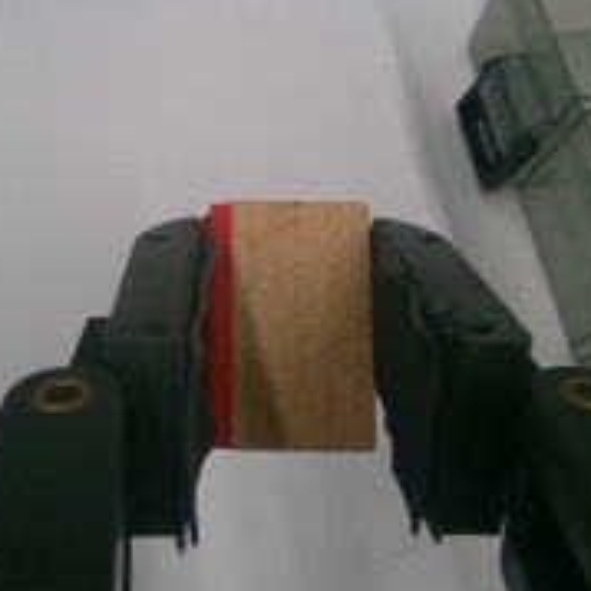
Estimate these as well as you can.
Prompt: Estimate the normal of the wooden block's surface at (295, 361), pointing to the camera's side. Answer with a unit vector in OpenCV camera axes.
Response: x=0.17, y=0.24, z=-0.96

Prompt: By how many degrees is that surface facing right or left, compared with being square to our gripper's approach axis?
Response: 4 degrees right

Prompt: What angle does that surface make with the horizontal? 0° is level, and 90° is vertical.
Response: 31 degrees

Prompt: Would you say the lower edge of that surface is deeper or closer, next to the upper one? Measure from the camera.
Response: deeper

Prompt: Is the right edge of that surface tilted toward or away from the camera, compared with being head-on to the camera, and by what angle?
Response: 10 degrees away from the camera

